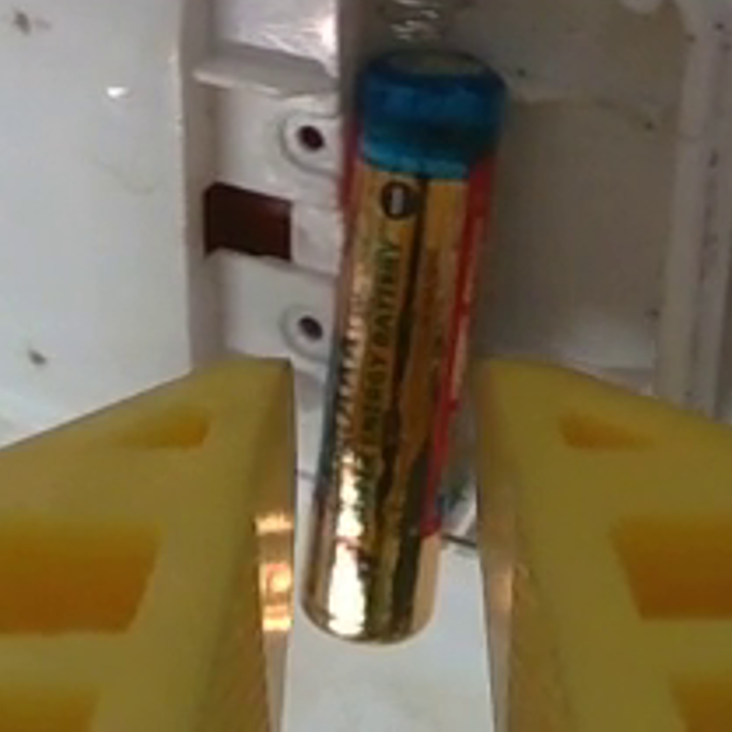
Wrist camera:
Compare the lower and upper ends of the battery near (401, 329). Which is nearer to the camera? The upper end
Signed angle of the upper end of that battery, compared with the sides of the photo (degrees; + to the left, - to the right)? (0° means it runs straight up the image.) -7
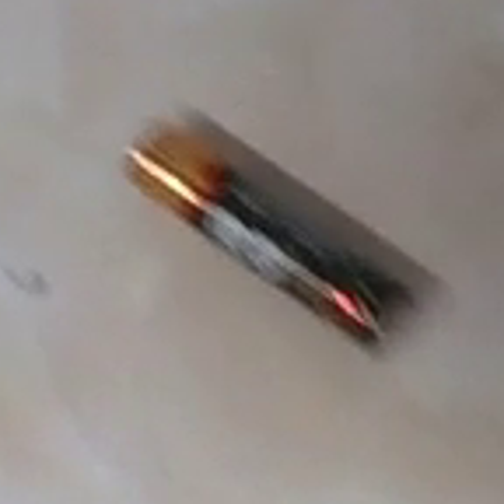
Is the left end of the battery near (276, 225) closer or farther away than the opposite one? Farther away
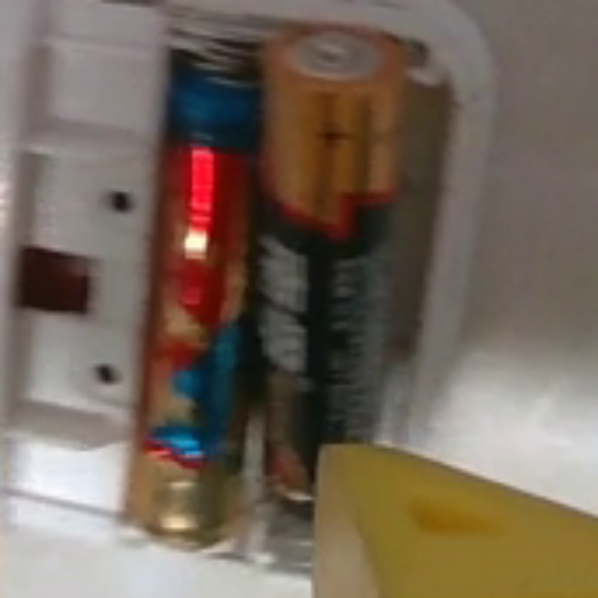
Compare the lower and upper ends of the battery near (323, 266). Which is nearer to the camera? The upper end
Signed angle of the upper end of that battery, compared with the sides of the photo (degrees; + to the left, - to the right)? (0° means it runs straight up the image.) -3
